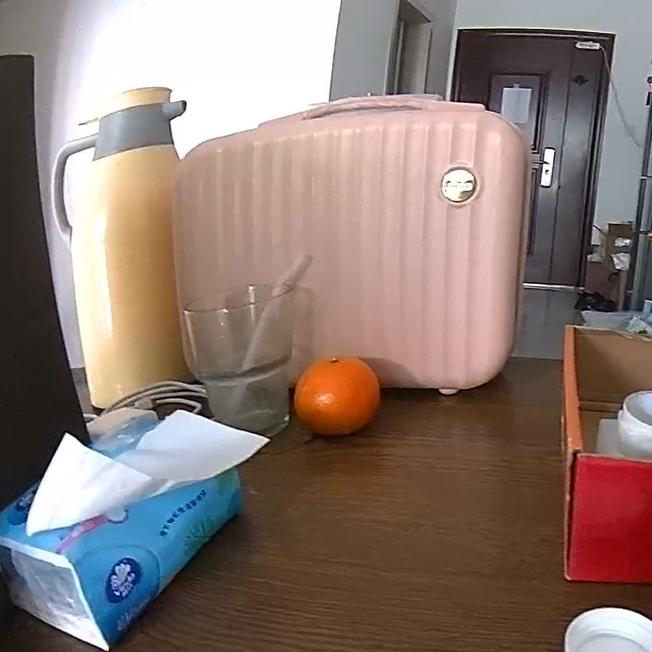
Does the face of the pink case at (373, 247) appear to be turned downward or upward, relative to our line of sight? Downward
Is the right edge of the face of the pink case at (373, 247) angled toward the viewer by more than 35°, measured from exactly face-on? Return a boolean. False
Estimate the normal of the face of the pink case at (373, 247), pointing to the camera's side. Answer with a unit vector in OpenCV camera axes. [-0.31, 0.27, -0.91]
